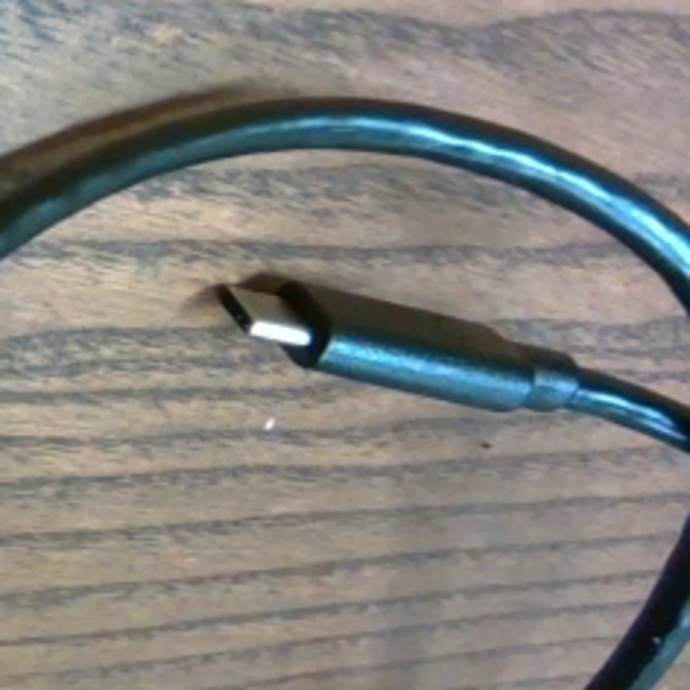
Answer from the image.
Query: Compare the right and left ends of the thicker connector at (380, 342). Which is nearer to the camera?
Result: Left.
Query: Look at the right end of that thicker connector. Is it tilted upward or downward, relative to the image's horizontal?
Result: Down.
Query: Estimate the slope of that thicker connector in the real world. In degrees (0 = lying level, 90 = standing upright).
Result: 6 deg.
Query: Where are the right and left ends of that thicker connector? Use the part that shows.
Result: (574, 394) and (218, 299)
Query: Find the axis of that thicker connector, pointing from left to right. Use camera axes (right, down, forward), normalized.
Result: [0.62, 0.19, 0.76]
